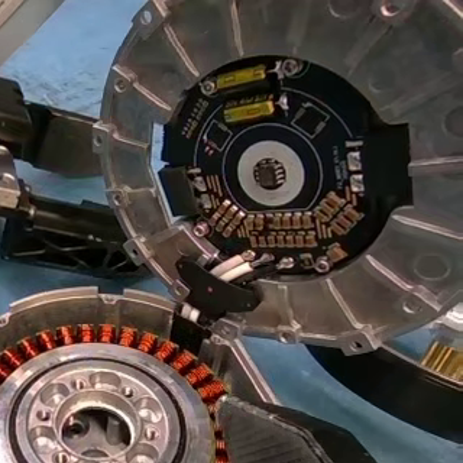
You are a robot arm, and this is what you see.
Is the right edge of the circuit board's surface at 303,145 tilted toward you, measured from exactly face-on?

Yes.

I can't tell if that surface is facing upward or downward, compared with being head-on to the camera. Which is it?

Down.

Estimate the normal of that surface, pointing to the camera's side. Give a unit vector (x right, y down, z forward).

[-0.46, 0.42, -0.78]

